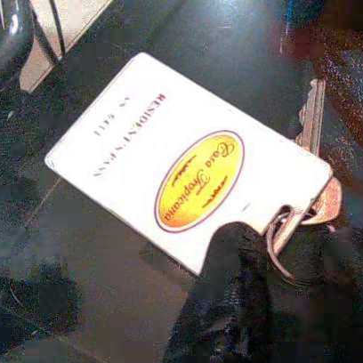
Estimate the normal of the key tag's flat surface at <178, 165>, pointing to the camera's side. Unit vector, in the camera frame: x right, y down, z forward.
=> (-0.27, -0.44, -0.86)
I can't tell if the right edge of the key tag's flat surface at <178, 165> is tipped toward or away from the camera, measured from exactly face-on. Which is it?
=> toward the camera
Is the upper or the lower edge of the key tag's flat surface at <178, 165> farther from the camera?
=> the upper edge
